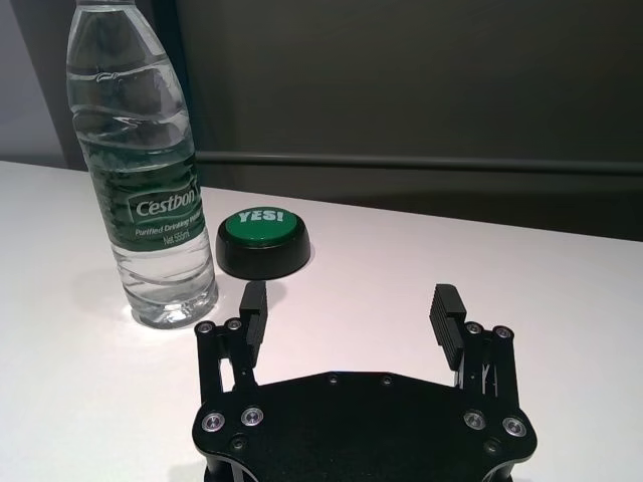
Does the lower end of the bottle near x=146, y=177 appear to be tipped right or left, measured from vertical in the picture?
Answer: right
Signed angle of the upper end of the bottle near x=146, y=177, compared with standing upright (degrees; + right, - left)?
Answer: 2
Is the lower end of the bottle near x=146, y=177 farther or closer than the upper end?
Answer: farther
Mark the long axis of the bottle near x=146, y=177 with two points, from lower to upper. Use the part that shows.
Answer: x=180, y=327 and x=106, y=0
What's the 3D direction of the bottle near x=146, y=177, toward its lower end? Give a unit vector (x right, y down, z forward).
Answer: [0.00, 0.87, 0.49]
